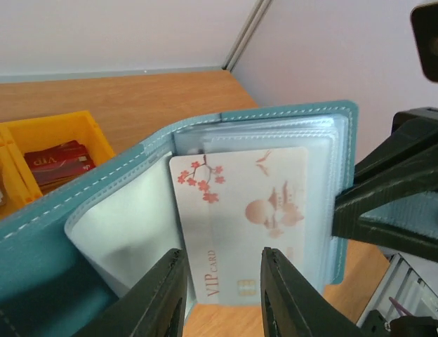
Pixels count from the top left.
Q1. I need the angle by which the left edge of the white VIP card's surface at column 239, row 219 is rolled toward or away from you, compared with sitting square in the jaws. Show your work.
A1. Normal (right, down, forward): (-0.01, 0.37, -0.93)
Line between the fingertips: (1.00, 0.01, -0.03)
Result: 1° toward.

